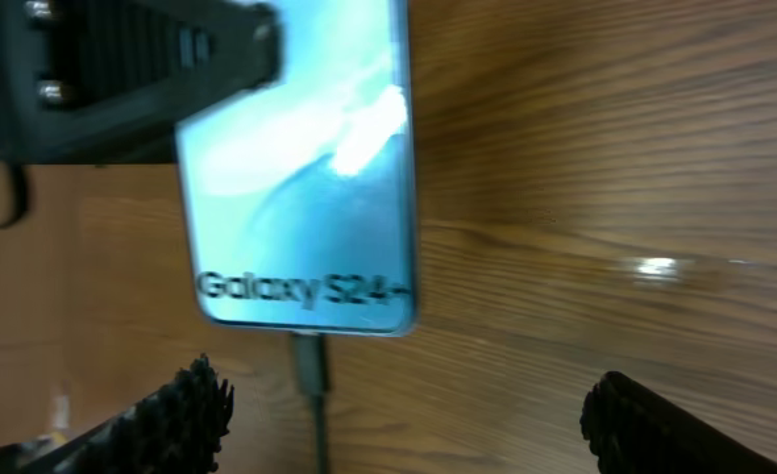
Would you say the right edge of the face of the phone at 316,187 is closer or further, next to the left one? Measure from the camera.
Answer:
closer
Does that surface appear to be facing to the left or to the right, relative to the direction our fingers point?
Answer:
to the left
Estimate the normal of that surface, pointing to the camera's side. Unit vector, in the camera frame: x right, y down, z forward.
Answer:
(-0.33, 0.15, -0.93)
